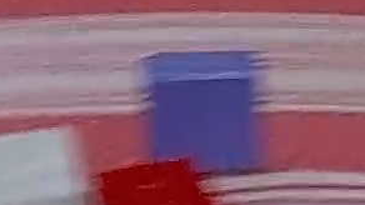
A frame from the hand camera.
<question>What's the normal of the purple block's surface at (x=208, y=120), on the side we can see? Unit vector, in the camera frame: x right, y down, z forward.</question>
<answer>(0.01, 0.40, -0.92)</answer>
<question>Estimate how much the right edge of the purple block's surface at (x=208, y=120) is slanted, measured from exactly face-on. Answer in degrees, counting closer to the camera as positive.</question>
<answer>-2</answer>
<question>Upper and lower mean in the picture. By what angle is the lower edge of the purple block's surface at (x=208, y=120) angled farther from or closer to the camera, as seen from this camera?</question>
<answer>25° farther from the camera</answer>
